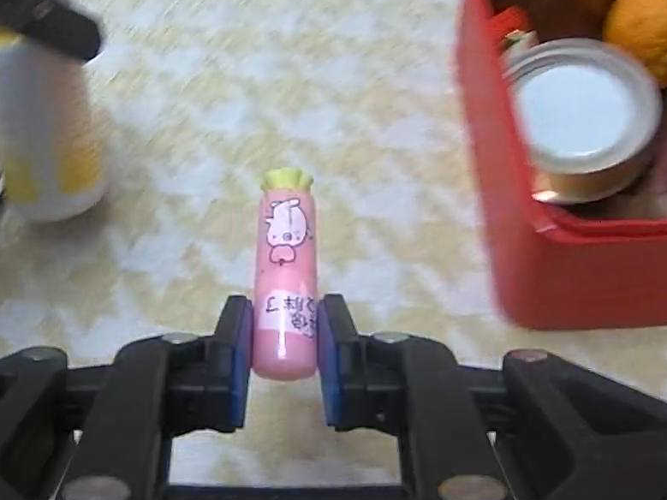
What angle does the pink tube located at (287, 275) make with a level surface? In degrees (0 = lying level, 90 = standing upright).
6 degrees.

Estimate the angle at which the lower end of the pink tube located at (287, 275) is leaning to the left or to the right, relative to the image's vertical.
To the left by 2 degrees.

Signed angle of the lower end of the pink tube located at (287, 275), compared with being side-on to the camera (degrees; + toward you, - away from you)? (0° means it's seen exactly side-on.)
28

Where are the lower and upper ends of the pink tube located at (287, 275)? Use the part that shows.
(284, 380) and (289, 169)

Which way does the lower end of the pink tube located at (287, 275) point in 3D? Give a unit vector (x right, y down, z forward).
[0.02, 0.87, -0.49]

